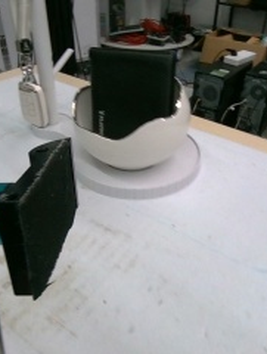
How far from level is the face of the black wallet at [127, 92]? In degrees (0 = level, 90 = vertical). 73°.
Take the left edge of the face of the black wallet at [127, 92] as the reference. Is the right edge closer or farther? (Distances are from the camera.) Closer.
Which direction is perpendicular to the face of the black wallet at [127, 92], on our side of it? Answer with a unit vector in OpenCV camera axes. [-0.42, 0.29, -0.86]
